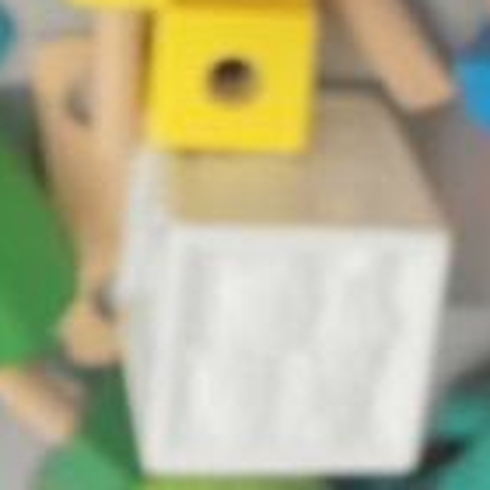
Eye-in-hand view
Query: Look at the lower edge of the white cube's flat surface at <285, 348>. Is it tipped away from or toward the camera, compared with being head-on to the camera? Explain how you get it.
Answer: Normal (right, down, forward): [0.16, 0.59, -0.79]
Result: Away
